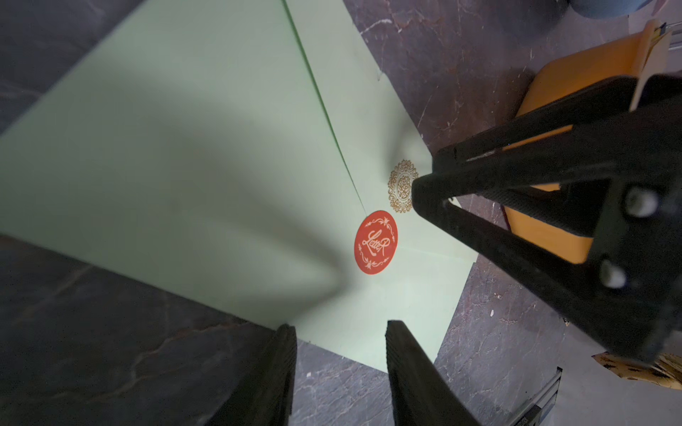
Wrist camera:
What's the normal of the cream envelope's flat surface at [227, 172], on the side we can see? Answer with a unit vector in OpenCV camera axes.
x=0.60, y=0.17, z=-0.78

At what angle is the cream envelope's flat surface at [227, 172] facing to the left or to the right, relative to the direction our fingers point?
38° to the right

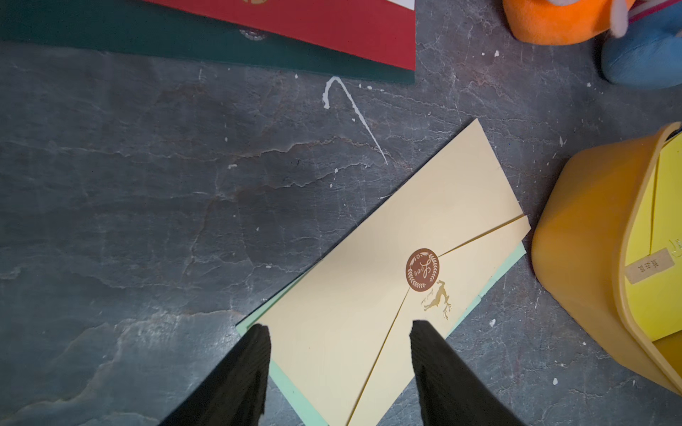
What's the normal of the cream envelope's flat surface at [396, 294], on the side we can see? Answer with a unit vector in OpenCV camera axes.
x=0.33, y=0.05, z=-0.94

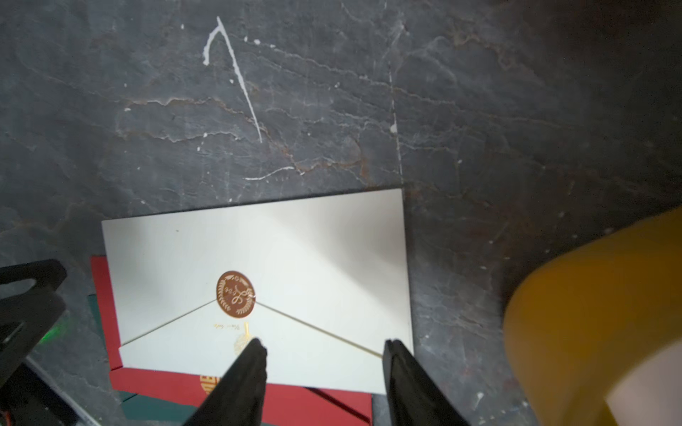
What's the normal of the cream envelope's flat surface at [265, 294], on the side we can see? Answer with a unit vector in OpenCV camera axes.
x=-0.17, y=0.16, z=-0.97

